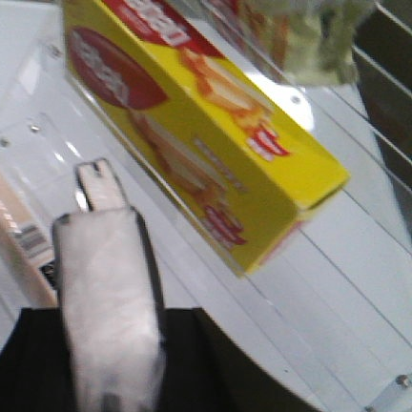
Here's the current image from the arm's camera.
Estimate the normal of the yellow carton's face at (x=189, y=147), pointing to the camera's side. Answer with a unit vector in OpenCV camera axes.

[-0.71, 0.48, -0.52]

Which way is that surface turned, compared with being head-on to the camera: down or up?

Down.

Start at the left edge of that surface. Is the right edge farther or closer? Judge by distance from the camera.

Closer.

